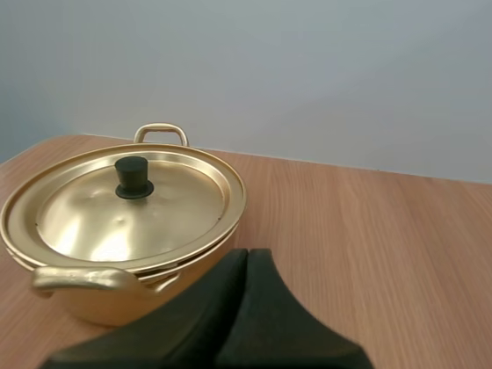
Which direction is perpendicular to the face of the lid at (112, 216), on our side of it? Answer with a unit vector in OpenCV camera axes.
[0.05, -0.84, -0.54]
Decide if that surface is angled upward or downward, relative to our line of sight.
Upward.
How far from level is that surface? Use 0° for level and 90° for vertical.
1 degree.
